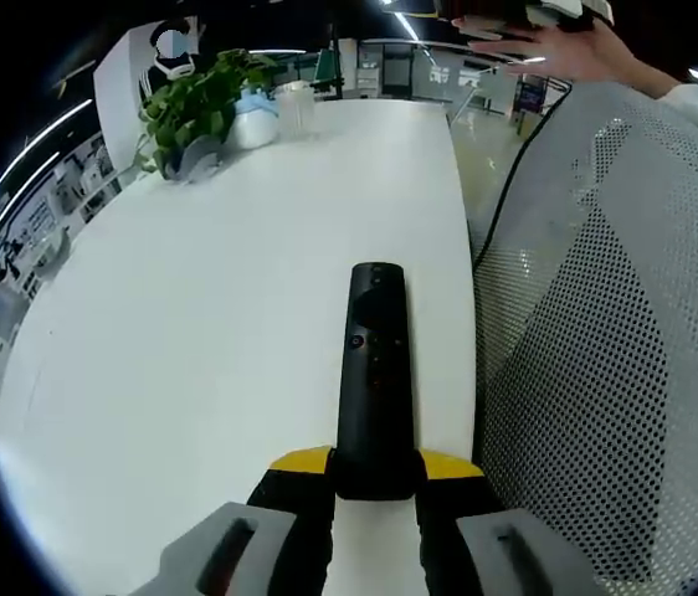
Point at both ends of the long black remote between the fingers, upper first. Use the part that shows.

(377, 262) and (374, 500)

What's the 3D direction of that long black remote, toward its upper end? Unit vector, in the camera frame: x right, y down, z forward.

[0.07, -0.80, 0.60]

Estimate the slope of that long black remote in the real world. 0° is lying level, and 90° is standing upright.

3°

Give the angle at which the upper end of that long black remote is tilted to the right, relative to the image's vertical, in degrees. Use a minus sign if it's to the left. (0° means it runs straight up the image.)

1

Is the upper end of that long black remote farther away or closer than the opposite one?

farther away

